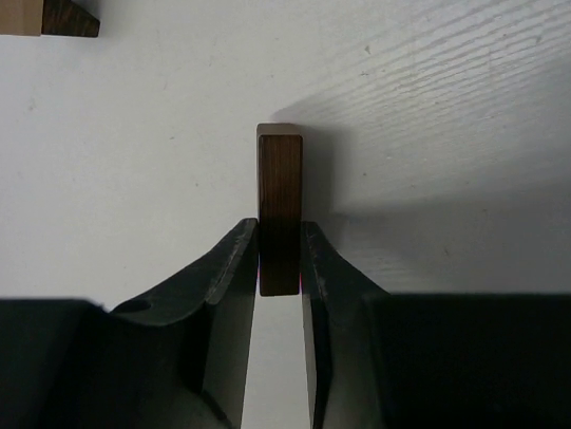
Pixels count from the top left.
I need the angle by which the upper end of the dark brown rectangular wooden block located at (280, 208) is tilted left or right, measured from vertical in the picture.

0°

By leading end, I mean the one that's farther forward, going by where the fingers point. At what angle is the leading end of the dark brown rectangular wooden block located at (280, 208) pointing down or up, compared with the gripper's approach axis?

up by 54°

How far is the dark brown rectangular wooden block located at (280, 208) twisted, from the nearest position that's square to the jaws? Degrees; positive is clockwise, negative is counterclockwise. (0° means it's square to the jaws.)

1

